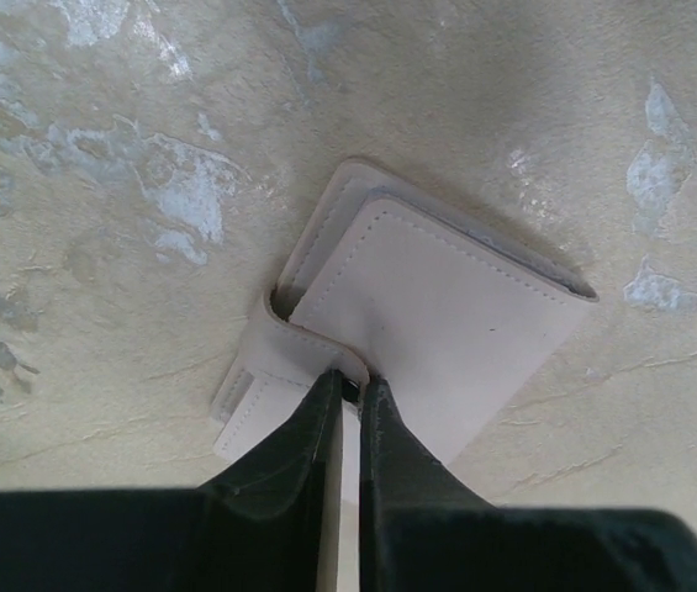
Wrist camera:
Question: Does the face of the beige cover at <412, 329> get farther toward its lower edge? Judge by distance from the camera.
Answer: yep

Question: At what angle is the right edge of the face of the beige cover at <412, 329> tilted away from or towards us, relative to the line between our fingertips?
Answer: away by 1 degree

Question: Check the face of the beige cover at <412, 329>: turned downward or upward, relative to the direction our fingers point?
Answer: up

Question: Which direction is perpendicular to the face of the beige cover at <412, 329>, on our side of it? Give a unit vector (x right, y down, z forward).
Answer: [-0.02, 0.61, -0.80]

